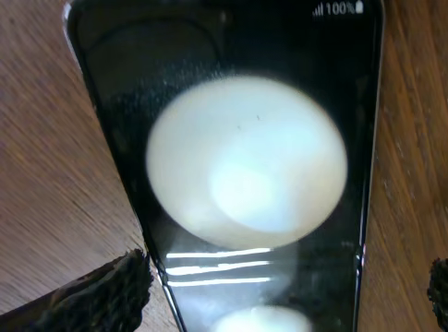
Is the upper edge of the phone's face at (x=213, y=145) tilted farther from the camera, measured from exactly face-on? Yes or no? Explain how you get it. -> Normal (right, down, forward): (-0.14, 0.45, -0.88)
Result: no
